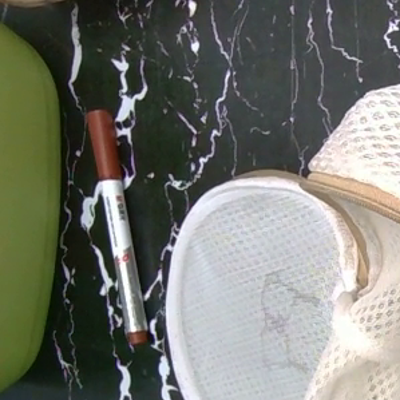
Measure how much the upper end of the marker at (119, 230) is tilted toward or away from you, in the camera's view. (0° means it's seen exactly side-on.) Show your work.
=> Ends: upper (97, 110); lower (139, 344)
Axis, lower to upper (right, down, forward): [-0.11, -0.98, 0.16]
Result: Away by 7 degrees
